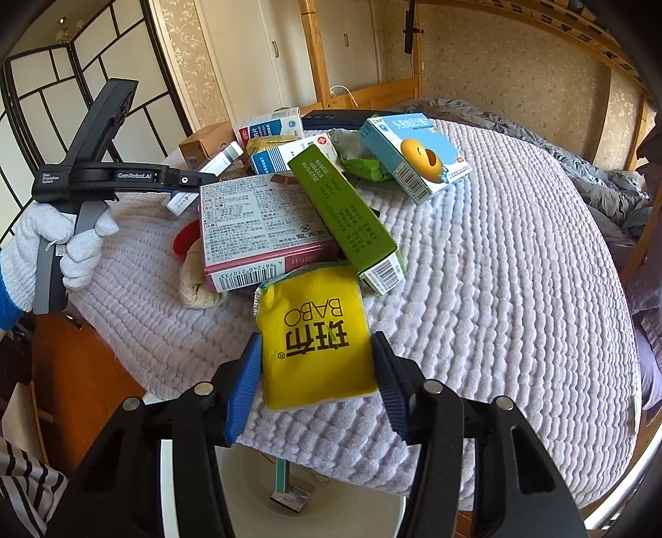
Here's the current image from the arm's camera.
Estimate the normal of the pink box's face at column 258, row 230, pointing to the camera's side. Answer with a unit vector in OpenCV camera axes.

x=0.16, y=-0.64, z=-0.75

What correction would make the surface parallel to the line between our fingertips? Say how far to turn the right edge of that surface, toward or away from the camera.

Turn it toward the camera by 7°.

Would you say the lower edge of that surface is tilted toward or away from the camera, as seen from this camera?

Toward the camera.

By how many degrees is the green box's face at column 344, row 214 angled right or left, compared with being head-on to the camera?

Left by 21°.

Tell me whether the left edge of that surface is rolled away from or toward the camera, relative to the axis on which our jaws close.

Away from the camera.

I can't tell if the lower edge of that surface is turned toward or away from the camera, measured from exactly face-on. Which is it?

Toward the camera.

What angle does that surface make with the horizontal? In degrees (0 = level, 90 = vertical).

25°.

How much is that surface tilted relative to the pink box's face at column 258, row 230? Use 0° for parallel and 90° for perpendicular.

38°.

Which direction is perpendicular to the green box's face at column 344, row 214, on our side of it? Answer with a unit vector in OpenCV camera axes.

x=-0.37, y=-0.29, z=-0.88

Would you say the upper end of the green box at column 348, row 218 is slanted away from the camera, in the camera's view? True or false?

True.

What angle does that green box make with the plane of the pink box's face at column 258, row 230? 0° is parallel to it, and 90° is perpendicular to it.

7°.

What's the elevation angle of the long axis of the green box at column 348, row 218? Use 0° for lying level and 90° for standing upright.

13°.

